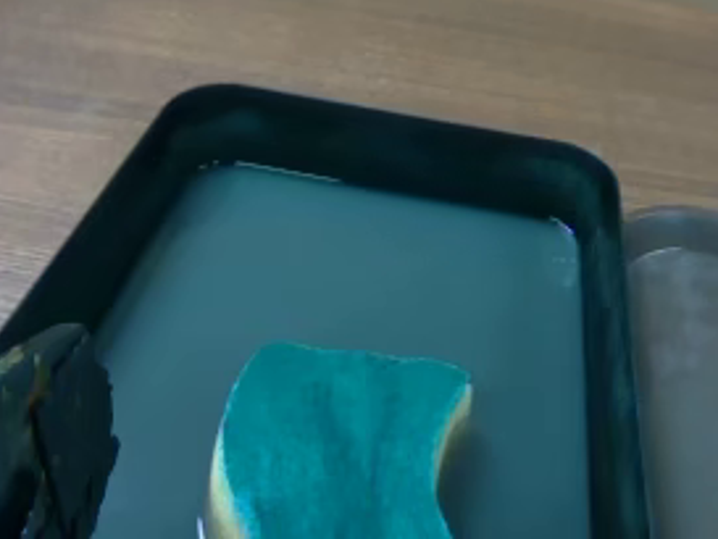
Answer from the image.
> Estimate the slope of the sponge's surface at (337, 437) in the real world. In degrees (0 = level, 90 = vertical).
2°
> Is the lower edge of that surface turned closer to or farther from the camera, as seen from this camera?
Closer
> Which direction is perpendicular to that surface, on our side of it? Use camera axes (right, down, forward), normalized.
[0.09, -0.70, -0.70]
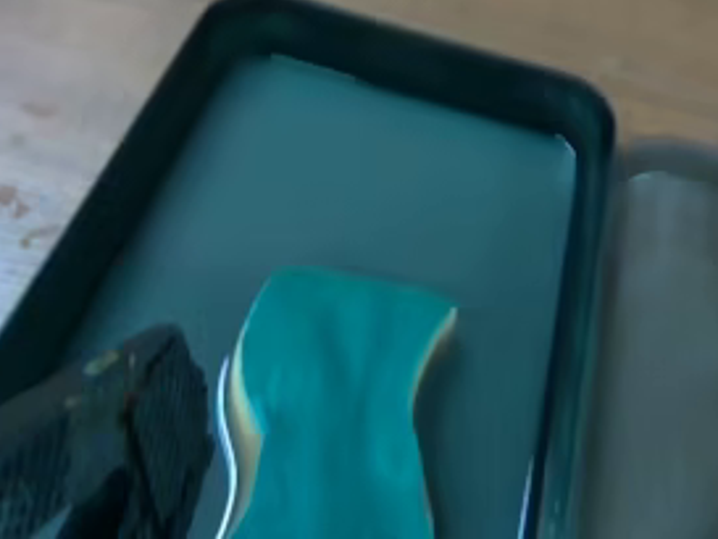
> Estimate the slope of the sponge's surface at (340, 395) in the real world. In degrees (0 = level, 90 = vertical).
2°
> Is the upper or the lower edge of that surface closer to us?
The lower edge
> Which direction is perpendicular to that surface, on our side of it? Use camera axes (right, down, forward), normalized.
[0.08, -0.46, -0.89]
